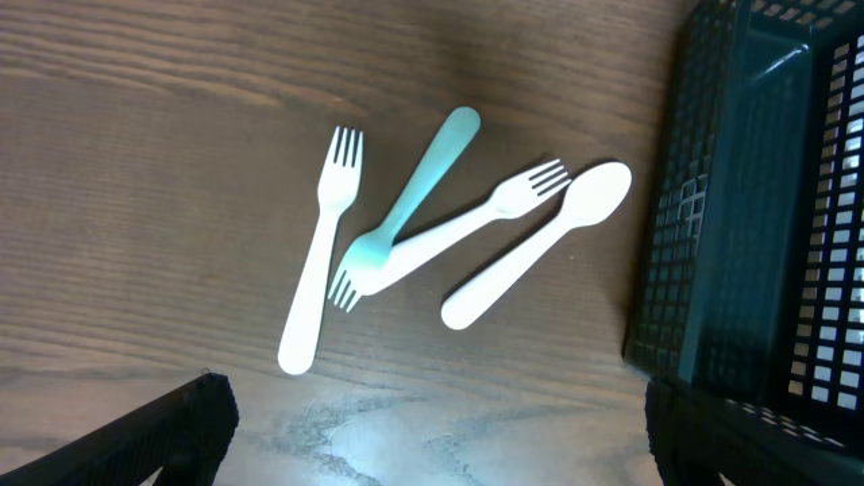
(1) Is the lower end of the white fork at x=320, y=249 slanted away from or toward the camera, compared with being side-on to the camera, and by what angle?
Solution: 2° toward
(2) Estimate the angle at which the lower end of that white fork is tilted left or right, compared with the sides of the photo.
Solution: 14° left
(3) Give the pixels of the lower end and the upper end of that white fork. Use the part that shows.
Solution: x=289, y=374 and x=351, y=129
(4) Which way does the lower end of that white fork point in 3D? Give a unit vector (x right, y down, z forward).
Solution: x=-0.22, y=0.97, z=-0.10
